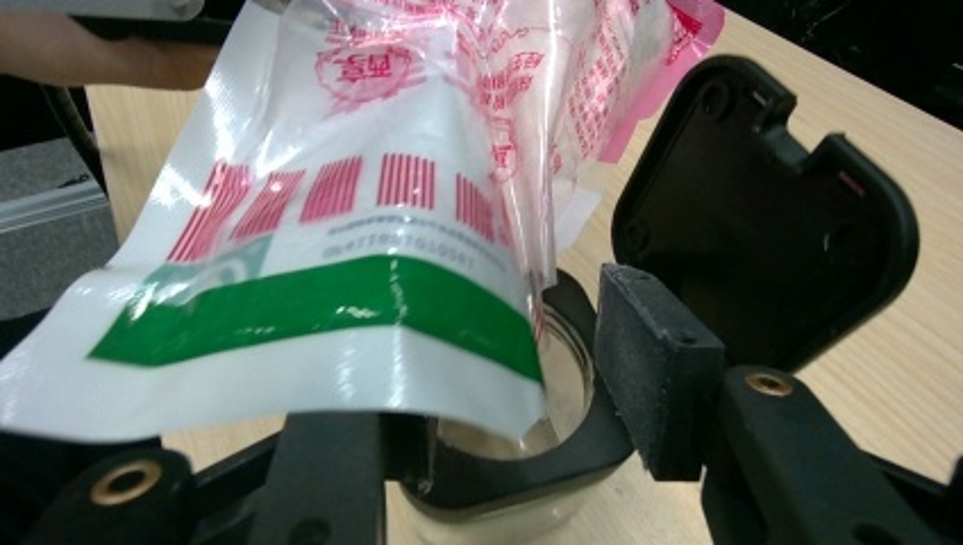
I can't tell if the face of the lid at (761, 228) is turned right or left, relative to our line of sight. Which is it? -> Left
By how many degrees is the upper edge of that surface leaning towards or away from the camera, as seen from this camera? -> Towards by 7°
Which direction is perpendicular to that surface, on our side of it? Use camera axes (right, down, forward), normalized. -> [-0.93, 0.14, -0.33]
